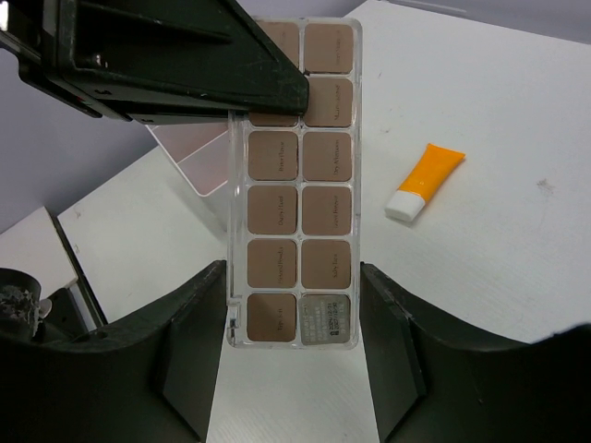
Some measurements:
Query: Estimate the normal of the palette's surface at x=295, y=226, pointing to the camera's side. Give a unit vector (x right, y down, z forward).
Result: [0.12, 0.00, -0.99]
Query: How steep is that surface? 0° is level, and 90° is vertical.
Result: 42°.
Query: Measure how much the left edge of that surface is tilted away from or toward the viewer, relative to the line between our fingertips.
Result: Toward the viewer by 8°.
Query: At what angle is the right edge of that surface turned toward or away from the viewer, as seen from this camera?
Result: Away from the viewer by 7°.
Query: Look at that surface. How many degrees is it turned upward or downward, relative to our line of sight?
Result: Downward by 1°.
